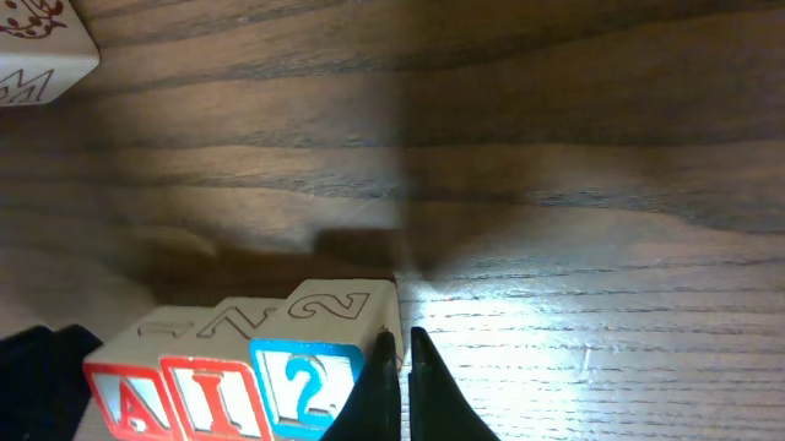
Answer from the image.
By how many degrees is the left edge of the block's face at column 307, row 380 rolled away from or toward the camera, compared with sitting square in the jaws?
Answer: 13° away from the camera
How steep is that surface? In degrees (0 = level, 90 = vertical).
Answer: 3°
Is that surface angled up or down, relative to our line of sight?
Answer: down
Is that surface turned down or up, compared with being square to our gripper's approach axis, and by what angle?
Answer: 7° up
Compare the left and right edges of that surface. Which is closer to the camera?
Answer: the right edge
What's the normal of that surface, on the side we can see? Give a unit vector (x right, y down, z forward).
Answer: [-0.22, 0.29, -0.93]
